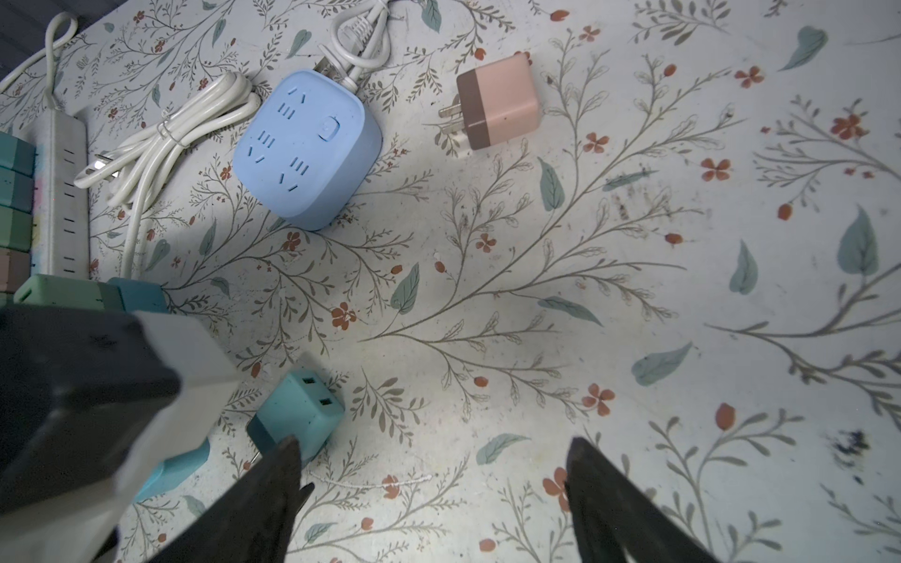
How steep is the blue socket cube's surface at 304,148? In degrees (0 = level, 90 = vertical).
0°
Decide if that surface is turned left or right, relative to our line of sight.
Left
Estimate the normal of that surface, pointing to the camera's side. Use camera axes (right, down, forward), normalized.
[-0.24, -0.18, -0.95]
